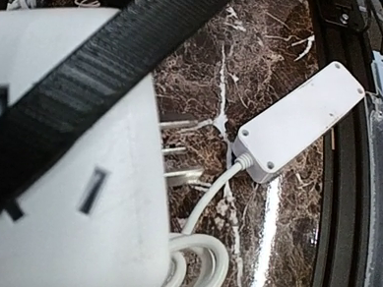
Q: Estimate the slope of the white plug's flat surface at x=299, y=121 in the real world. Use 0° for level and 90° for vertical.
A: 1 deg.
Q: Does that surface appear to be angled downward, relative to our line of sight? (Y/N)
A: N
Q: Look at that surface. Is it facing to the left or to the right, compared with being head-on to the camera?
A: To the right.
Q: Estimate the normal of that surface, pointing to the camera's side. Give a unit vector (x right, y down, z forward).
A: x=0.10, y=-0.44, z=-0.89
